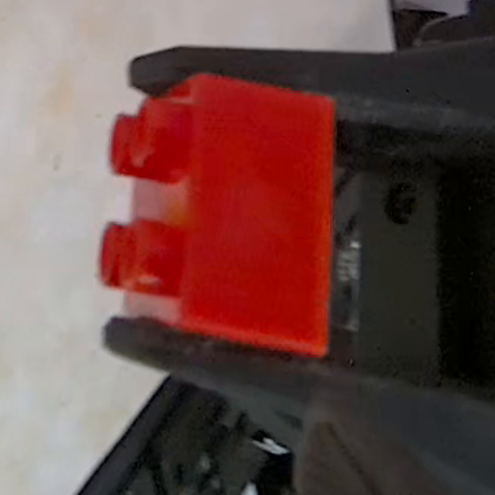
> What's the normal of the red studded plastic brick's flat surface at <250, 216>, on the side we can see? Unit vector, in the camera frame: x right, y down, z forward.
x=0.35, y=-0.06, z=-0.93
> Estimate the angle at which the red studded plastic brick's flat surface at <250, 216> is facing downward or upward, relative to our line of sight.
Upward by 5 degrees.
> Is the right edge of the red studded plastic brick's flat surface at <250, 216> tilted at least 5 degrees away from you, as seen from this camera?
Yep.
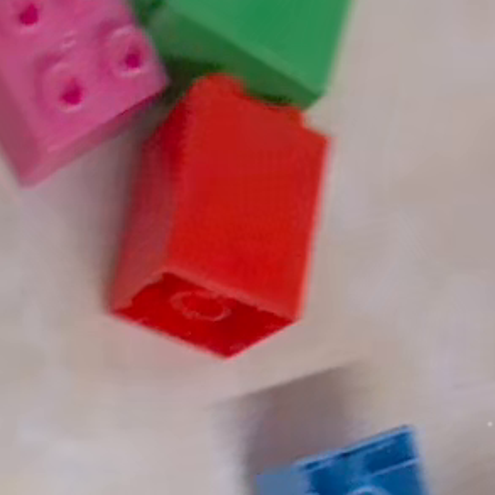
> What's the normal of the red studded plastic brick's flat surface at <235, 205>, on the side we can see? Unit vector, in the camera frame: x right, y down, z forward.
x=0.49, y=-0.30, z=-0.82
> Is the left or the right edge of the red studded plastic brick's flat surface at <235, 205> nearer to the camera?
The left edge.
